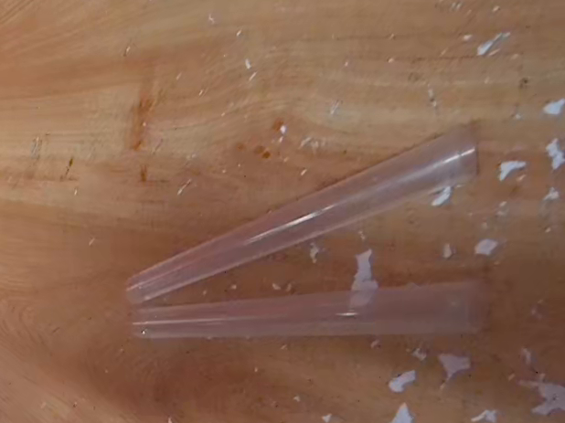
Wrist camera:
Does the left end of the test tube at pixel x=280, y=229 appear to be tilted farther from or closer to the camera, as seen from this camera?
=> farther from the camera
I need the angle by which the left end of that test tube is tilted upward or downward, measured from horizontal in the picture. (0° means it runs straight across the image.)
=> 22 degrees downward
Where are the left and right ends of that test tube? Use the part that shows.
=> x=126, y=292 and x=477, y=148
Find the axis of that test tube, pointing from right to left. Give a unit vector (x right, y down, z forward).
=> (-0.84, 0.29, 0.46)
